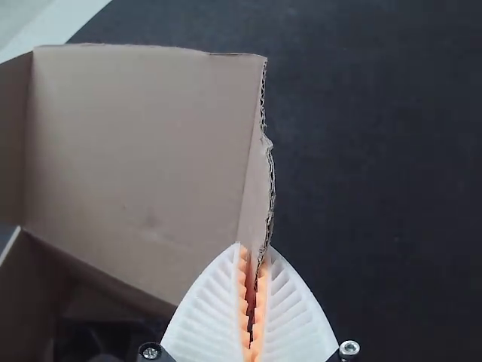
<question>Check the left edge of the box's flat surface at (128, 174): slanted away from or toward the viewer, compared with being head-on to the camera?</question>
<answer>away</answer>
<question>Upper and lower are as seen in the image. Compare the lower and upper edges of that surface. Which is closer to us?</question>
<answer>upper</answer>
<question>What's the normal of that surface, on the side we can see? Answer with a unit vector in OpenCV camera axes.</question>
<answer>(-0.37, 0.14, -0.92)</answer>
